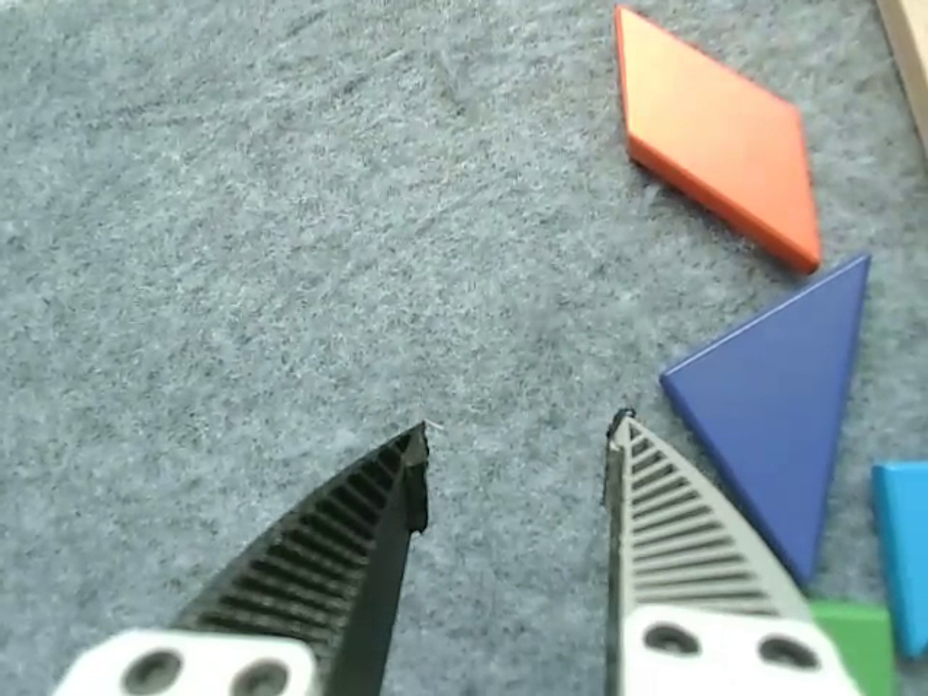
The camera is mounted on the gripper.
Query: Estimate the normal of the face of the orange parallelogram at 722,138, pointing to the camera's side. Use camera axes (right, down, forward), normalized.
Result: x=-0.23, y=-0.20, z=-0.95
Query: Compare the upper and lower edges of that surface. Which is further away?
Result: Upper.
